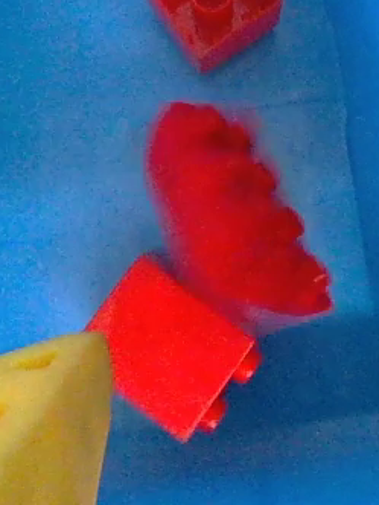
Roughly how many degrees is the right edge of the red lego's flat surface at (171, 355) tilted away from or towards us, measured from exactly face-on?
5 degrees towards

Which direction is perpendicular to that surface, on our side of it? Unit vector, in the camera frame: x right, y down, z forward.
(-0.06, 0.05, -1.00)

